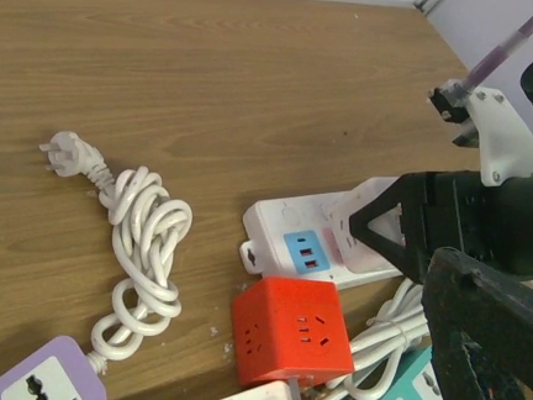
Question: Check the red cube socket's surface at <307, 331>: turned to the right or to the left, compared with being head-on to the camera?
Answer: Right.

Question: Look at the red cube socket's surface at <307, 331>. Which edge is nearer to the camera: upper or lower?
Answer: Lower.

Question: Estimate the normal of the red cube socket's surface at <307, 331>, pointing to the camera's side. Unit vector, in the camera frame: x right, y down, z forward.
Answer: [0.46, -0.47, -0.75]

